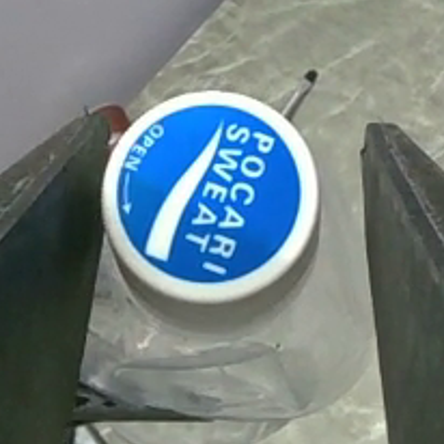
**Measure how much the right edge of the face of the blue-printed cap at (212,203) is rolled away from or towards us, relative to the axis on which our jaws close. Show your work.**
Normal (right, down, forward): (-0.06, -0.16, -0.99)
Line between the fingertips: (1.00, 0.01, -0.05)
Result: 0 degrees.

